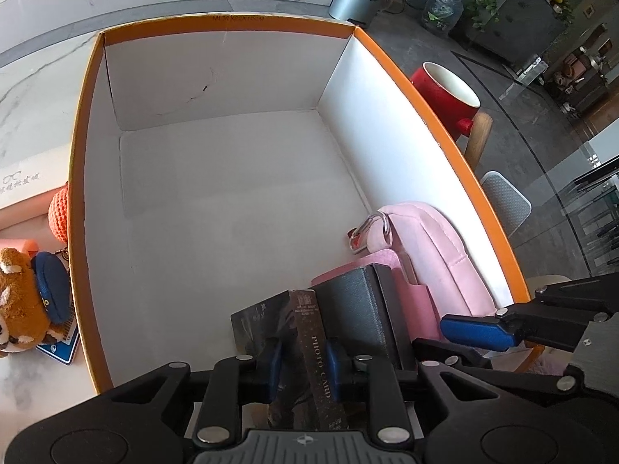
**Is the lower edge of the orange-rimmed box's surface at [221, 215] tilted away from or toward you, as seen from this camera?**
toward

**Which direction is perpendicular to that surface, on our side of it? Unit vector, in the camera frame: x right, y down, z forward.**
x=0.32, y=-0.42, z=-0.85

